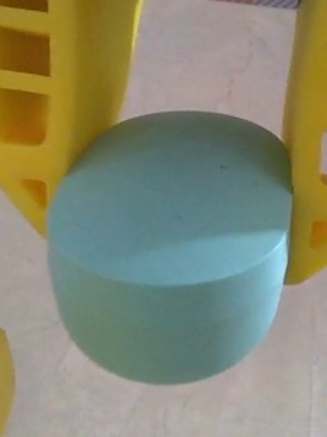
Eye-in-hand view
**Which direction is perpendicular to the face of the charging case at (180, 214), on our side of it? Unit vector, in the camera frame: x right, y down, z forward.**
[-0.02, -0.75, -0.66]

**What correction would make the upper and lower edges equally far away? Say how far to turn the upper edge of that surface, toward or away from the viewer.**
Turn it 49° toward the viewer

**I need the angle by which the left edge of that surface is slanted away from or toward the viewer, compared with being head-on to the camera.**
0°

